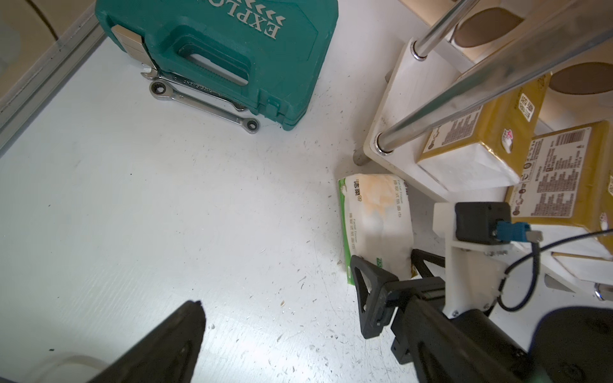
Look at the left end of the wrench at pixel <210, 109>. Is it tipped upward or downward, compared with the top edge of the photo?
Upward.
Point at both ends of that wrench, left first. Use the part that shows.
<150, 84> and <259, 128>
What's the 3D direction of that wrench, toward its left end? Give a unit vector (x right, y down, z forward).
x=-0.92, y=-0.31, z=-0.23
